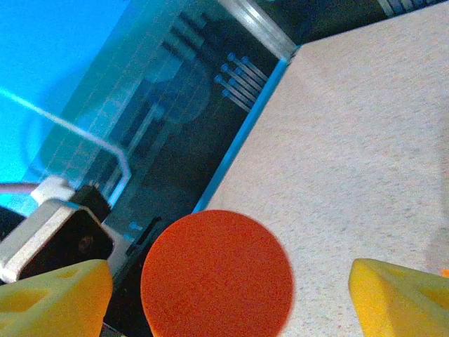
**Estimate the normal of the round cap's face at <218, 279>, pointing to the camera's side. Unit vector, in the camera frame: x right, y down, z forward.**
[0.05, -0.57, -0.82]

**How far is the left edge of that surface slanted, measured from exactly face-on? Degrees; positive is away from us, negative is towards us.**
-2

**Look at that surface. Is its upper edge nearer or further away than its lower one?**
further away

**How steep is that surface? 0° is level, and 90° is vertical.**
53 degrees

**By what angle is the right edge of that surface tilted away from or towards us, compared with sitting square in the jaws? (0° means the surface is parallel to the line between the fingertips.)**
4 degrees away from us

